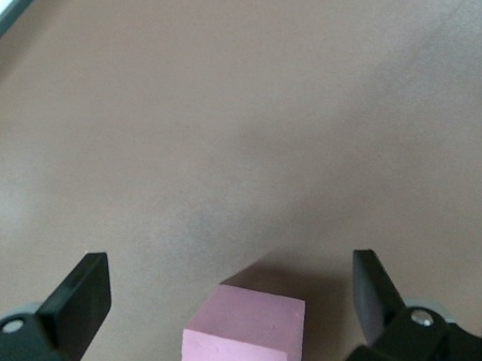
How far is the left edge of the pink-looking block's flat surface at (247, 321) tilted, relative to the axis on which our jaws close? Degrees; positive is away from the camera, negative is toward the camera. -3
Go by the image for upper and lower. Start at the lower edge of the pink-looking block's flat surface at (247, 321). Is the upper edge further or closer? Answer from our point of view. Further.
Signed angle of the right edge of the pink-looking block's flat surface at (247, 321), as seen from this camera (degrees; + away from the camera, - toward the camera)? 3
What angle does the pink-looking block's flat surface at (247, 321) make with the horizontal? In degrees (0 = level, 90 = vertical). 90 degrees.
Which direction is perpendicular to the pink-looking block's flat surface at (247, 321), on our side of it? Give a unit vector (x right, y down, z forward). [0.03, -0.97, -0.23]
